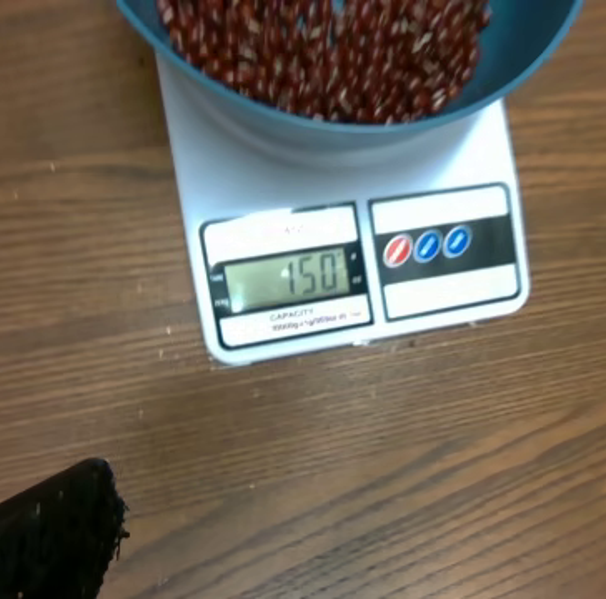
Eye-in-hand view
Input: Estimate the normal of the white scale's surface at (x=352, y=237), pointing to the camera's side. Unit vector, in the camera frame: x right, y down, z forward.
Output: [0.06, 0.05, -1.00]
